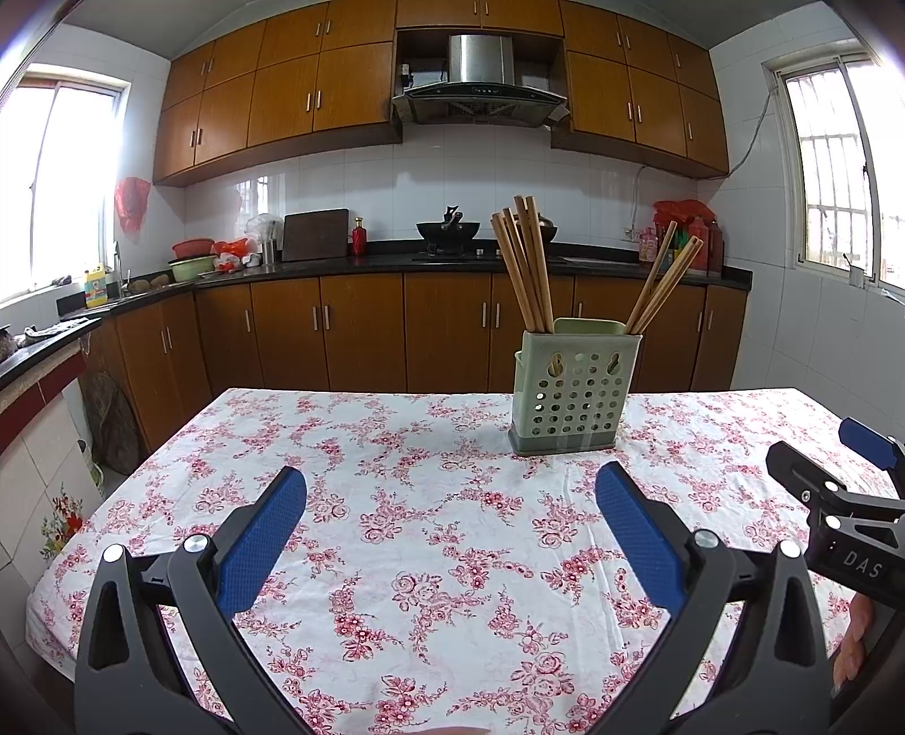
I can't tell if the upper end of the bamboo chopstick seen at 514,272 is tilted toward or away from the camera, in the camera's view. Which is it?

toward the camera

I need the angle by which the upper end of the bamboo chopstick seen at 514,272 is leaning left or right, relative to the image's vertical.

left by 17 deg

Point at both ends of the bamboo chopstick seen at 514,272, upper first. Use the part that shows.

495,213 and 532,332

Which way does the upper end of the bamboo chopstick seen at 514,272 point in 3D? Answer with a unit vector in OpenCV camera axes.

(-0.35, -0.74, -0.58)

